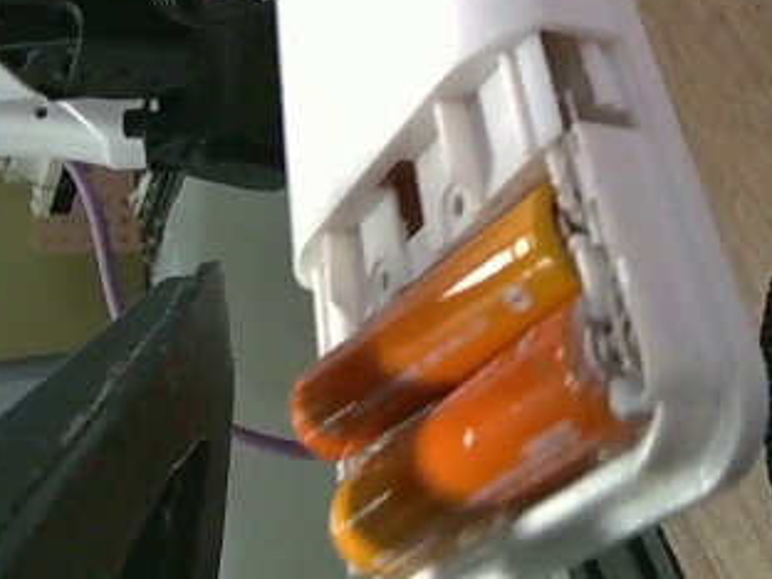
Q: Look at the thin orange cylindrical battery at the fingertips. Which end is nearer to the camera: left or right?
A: Right
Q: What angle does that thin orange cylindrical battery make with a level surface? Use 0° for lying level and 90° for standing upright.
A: 9°
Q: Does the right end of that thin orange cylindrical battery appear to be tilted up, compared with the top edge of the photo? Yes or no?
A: Yes
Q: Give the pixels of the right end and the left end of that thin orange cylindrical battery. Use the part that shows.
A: (x=577, y=225) and (x=302, y=441)
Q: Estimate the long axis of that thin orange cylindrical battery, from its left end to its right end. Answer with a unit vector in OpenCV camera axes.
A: [0.52, -0.44, -0.73]
